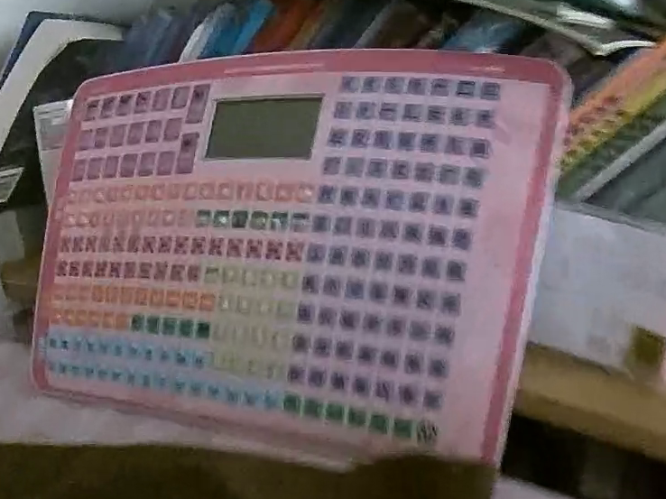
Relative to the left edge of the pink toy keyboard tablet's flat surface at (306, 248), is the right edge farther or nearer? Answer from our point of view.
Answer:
nearer
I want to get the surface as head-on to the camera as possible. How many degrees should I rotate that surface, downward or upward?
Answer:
turn it down by 9°
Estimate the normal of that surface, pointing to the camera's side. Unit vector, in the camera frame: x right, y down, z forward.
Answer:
(-0.42, -0.15, -0.90)
